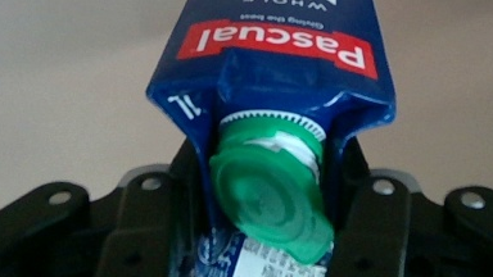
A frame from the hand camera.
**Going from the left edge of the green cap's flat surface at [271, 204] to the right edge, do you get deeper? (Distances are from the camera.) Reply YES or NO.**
NO

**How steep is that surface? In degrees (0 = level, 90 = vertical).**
16 degrees.

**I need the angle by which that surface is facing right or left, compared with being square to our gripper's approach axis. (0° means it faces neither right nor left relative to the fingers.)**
14 degrees left.

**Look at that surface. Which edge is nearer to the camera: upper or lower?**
Upper.

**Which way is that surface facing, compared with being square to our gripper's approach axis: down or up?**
Down.

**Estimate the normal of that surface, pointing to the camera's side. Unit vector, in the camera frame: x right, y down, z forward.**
[-0.33, 0.60, -0.72]

